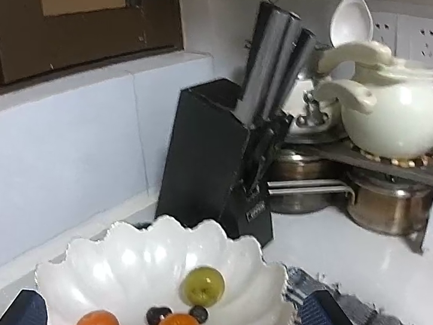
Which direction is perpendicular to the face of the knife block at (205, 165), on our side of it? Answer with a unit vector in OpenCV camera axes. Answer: [-0.62, 0.30, -0.72]
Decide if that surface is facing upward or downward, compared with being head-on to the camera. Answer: down
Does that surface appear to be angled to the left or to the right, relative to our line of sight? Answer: left
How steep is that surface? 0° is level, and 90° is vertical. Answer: 89°
